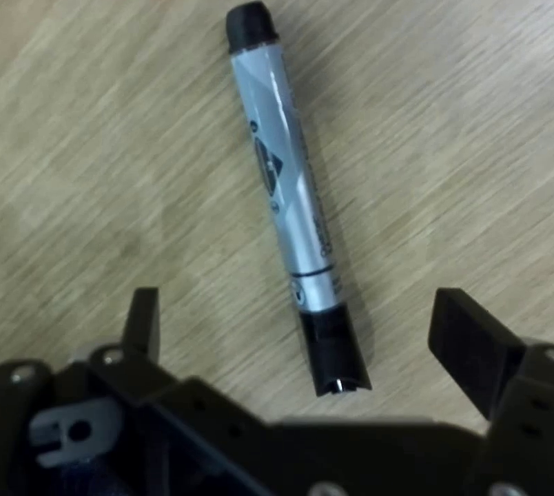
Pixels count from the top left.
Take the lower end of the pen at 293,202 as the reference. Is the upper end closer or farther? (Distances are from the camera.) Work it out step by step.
Ends: upper 241,4; lower 344,393
Axis, lower to upper (right, down, forward): (-0.26, -0.93, -0.27)
Result: Closer
